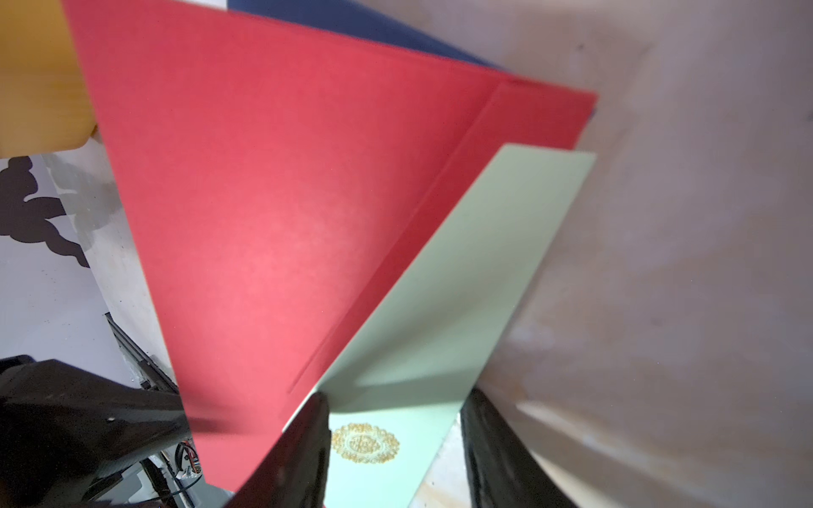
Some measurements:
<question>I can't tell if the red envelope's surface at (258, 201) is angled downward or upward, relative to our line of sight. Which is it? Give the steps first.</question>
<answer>Normal (right, down, forward): (-0.18, 0.49, -0.85)
Result: down</answer>
